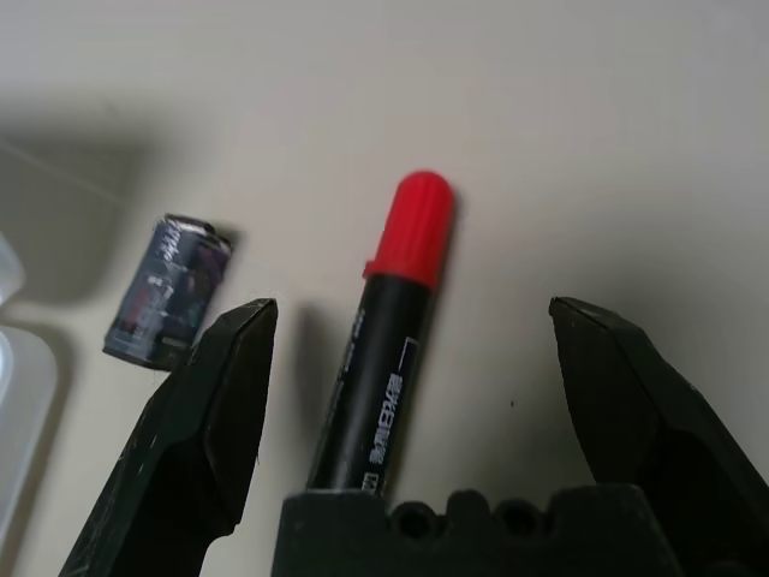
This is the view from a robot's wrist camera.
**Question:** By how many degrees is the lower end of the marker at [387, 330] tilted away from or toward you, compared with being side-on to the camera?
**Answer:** toward by 13 degrees

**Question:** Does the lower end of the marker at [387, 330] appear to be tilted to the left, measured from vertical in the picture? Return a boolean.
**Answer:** true

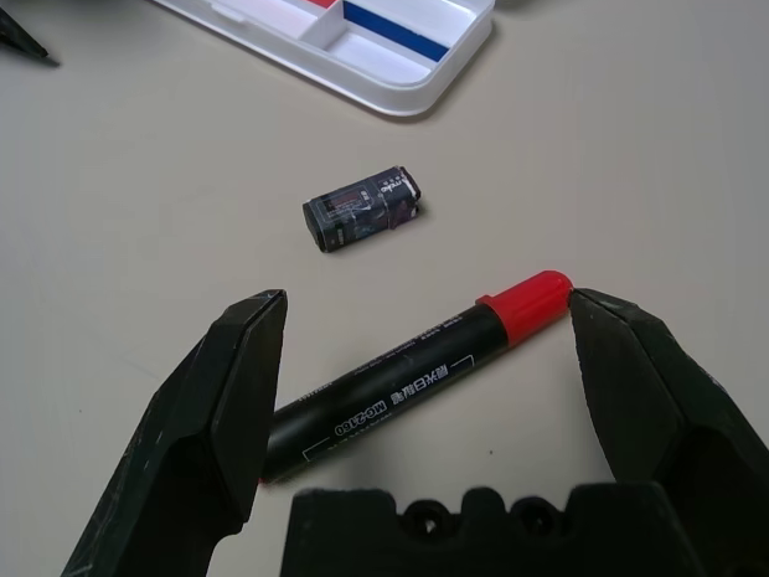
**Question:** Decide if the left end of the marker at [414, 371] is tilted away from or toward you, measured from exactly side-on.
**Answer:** toward

